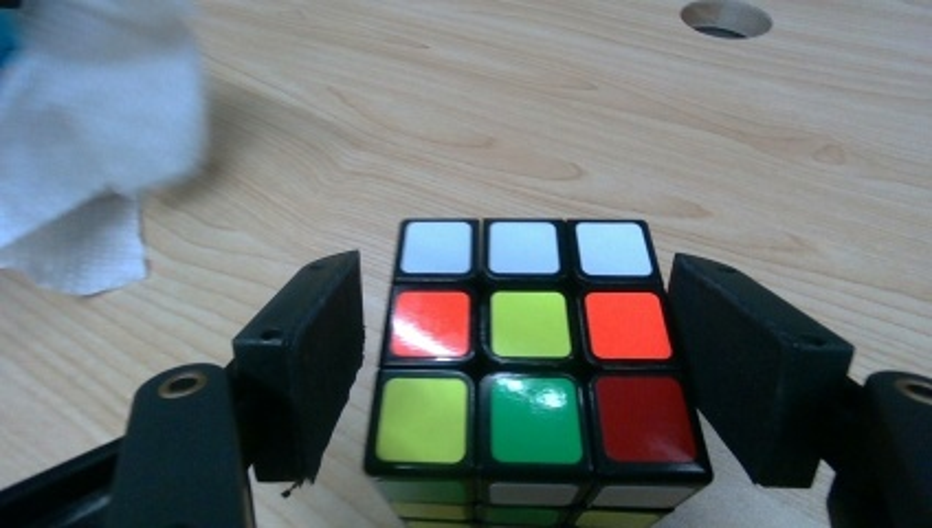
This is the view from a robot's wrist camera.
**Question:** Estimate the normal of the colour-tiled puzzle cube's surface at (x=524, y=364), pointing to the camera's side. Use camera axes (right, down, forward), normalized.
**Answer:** [-0.05, -0.53, -0.85]

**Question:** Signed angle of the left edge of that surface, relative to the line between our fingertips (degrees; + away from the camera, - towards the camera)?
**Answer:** 4

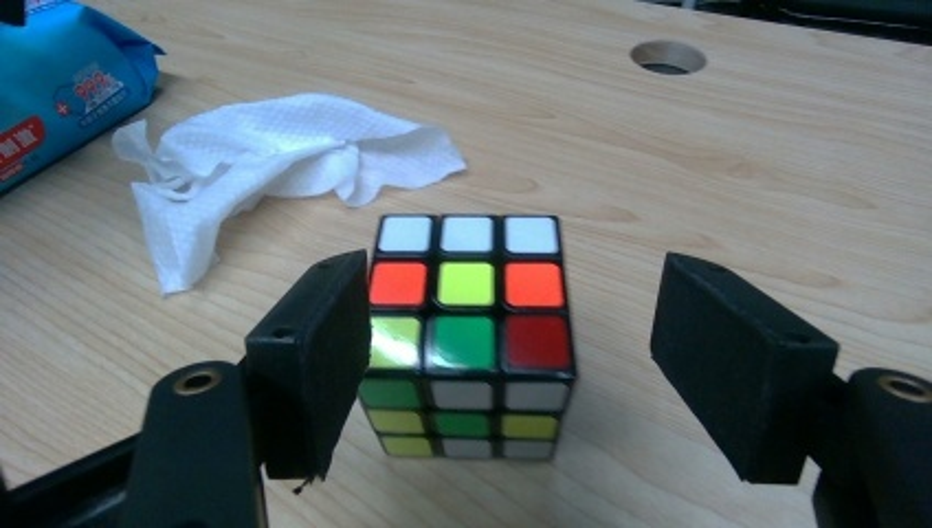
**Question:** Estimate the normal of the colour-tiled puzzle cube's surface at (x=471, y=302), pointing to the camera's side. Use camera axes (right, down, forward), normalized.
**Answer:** [-0.05, -0.64, -0.77]

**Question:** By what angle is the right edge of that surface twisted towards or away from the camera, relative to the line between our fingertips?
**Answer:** towards the camera by 3°

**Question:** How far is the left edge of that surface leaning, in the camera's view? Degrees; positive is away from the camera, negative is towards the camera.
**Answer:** 3

